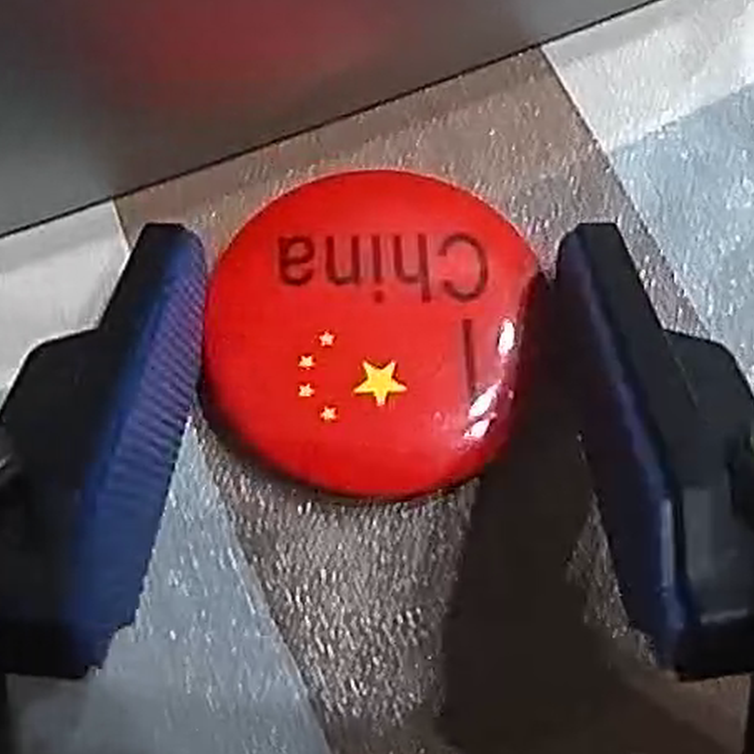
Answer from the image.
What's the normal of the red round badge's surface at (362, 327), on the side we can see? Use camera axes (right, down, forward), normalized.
(-0.05, -0.30, -0.95)
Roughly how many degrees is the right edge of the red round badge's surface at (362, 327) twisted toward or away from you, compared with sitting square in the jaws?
toward by 3°
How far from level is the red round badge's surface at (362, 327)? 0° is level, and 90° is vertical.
5°
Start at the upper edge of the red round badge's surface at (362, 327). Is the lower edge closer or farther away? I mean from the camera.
closer
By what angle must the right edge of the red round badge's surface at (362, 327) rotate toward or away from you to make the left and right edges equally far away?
turn it away from me by 4°
